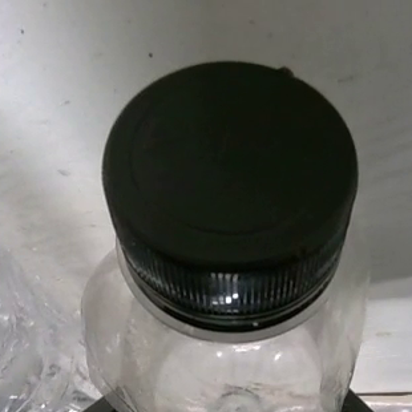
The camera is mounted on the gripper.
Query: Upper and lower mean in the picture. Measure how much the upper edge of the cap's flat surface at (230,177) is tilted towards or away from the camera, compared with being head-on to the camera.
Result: Away by 33 degrees.
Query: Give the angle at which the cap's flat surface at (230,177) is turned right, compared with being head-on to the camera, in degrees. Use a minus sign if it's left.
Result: -4
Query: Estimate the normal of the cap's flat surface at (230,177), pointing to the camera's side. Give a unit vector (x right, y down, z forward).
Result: [-0.09, -0.50, -0.86]
